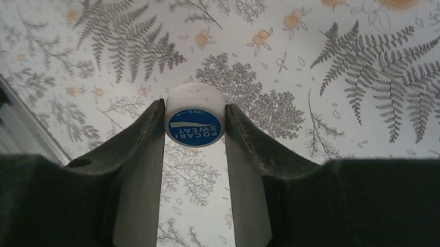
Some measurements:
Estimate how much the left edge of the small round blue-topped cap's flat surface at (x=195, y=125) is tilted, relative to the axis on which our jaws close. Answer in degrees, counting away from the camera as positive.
0
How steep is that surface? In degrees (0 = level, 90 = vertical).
39 deg.
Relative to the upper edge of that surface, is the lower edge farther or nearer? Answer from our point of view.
Farther.
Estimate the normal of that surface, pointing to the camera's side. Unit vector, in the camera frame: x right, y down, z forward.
x=0.06, y=0.66, z=-0.75
